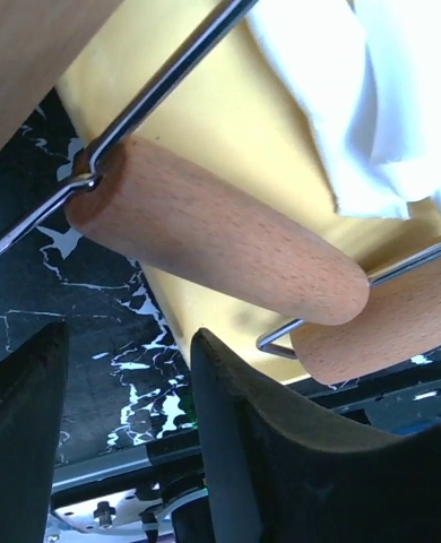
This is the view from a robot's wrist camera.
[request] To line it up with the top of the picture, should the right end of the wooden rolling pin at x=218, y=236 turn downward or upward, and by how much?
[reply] Turn it 26° up.
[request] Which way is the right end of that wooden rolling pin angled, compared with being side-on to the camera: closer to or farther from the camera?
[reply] Farther.
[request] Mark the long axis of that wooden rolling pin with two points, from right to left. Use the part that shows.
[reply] x=363, y=307 and x=82, y=170
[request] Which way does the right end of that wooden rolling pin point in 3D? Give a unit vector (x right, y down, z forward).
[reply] [0.67, 0.29, 0.68]
